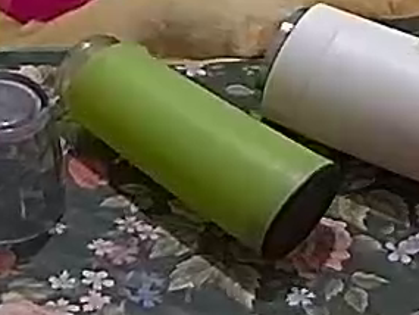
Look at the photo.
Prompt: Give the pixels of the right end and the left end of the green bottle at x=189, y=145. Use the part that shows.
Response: x=312, y=228 and x=70, y=56

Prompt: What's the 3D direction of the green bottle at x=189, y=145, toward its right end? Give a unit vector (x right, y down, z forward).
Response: [0.72, 0.55, -0.42]

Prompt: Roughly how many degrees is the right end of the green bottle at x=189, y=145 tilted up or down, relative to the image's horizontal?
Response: Down by 35°.

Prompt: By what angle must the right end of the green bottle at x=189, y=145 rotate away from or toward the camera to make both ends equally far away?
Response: Turn it away from the camera by 27°.

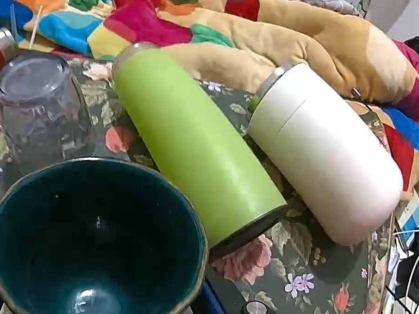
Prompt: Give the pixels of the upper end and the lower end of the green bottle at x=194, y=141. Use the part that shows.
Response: x=125, y=50 and x=253, y=238

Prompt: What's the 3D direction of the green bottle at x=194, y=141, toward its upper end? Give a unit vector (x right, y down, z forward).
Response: [-0.51, -0.75, 0.42]

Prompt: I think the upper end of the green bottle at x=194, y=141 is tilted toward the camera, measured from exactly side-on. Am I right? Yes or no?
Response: No.

